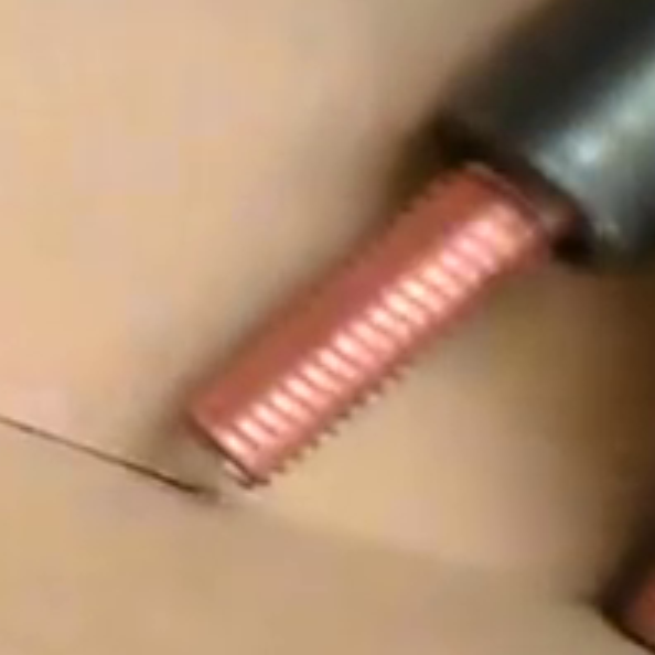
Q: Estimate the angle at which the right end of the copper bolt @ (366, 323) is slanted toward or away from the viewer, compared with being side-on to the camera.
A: Away by 5 degrees
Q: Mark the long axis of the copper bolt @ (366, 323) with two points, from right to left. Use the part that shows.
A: (534, 176) and (212, 456)
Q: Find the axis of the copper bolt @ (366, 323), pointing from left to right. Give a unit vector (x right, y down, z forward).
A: x=0.72, y=-0.69, z=0.08
